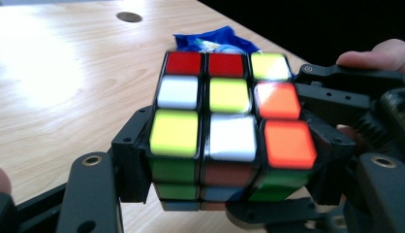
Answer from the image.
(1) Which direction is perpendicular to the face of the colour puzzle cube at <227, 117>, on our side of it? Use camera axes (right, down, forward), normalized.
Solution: (0.07, -0.53, -0.84)
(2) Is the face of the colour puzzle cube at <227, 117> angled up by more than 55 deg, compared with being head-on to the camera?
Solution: No.
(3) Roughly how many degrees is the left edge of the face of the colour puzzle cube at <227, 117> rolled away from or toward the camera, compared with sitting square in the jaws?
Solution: Toward the camera by 3 deg.
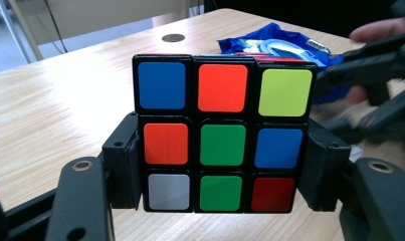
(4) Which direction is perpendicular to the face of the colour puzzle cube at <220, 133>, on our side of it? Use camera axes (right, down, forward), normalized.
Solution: (0.01, 0.24, -0.97)
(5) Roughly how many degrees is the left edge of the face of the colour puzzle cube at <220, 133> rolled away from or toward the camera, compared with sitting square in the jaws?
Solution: Away from the camera by 2 deg.
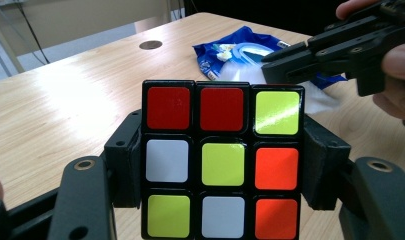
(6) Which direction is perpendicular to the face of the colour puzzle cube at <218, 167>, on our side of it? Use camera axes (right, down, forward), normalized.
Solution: (0.00, 0.06, -1.00)
